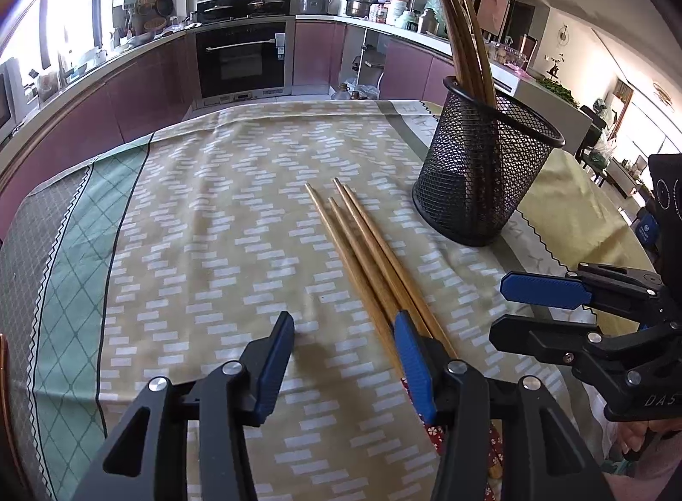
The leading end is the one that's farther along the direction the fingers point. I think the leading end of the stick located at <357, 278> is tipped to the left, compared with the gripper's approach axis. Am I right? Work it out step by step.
Ends: upper <308, 182>; lower <406, 374>
Axis, lower to upper (right, down, forward): (-0.38, -0.75, 0.54)
Fingers: (0.00, -0.26, 0.97)
Result: yes
